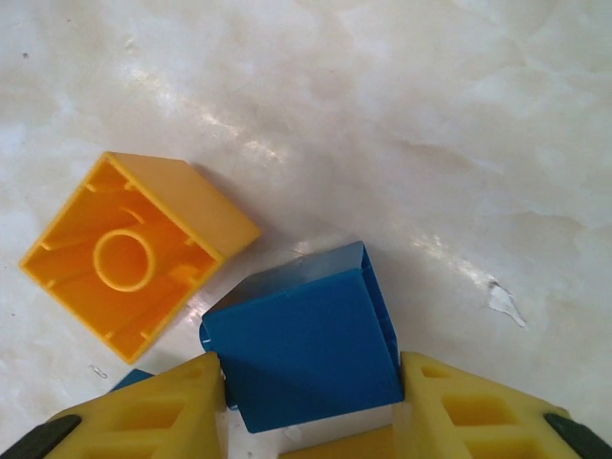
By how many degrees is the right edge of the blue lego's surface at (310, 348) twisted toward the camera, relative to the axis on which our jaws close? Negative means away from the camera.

8

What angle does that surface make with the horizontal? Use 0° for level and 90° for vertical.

4 degrees

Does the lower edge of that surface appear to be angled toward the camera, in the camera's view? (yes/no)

no

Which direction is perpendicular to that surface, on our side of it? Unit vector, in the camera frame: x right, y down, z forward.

[-0.13, 0.18, -0.98]

